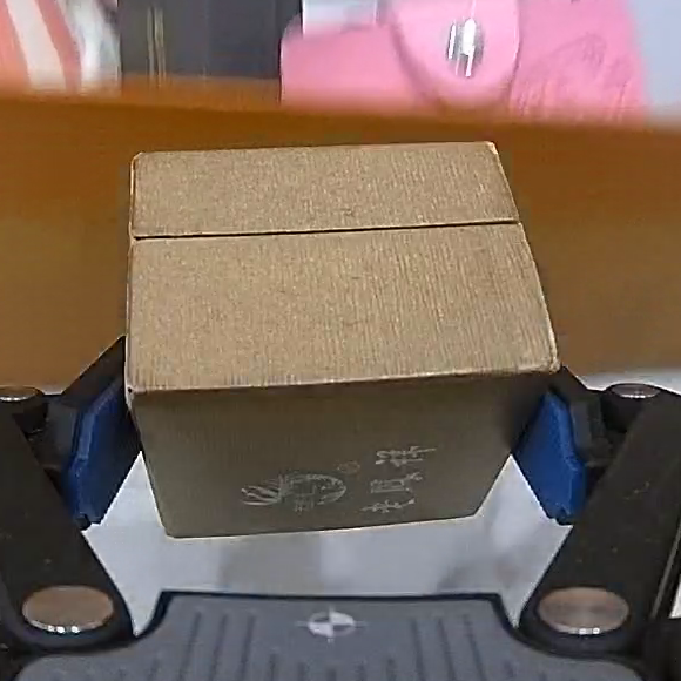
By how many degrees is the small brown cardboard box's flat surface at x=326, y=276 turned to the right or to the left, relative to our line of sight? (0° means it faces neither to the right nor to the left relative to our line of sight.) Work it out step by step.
Normal (right, down, forward): x=0.04, y=-0.51, z=-0.86
Result: 2 degrees right
